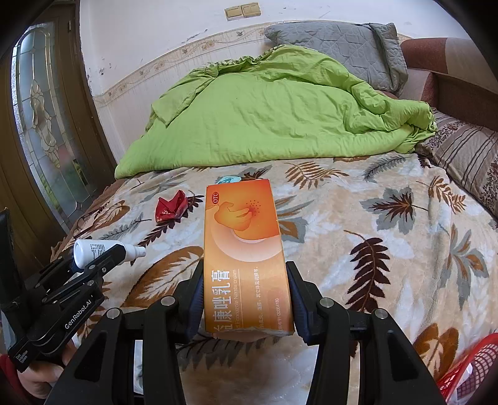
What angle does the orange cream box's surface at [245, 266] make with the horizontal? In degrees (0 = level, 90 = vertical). 22 degrees.
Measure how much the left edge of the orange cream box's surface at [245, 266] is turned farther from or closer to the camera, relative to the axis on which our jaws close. 3 degrees farther from the camera.
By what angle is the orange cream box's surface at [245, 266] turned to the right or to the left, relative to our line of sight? 3 degrees to the left.
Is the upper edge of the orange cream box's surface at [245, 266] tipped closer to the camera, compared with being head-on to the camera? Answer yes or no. No.
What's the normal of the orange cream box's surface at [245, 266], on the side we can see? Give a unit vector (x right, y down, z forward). [-0.04, -0.60, -0.80]
